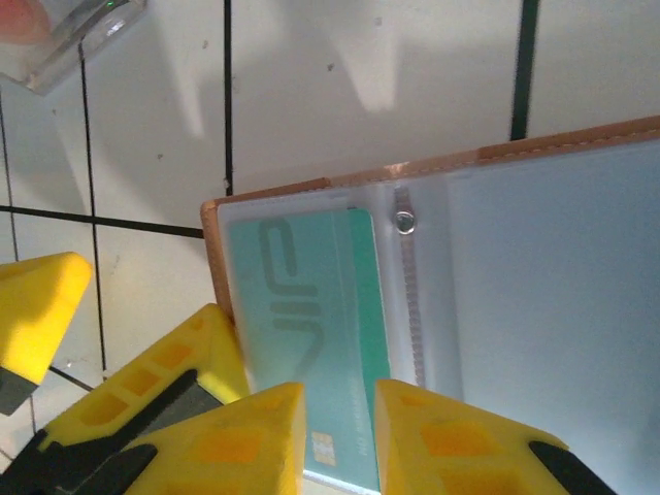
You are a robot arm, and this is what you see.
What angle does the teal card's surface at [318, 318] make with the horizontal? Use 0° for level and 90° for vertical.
4 degrees

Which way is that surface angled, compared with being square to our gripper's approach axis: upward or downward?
upward

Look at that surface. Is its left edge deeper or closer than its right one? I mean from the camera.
deeper

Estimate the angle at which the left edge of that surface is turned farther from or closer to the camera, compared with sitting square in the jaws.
29 degrees farther from the camera

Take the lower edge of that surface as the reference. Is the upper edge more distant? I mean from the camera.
no

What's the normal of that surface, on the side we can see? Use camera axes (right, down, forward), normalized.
(-0.50, 0.13, -0.86)

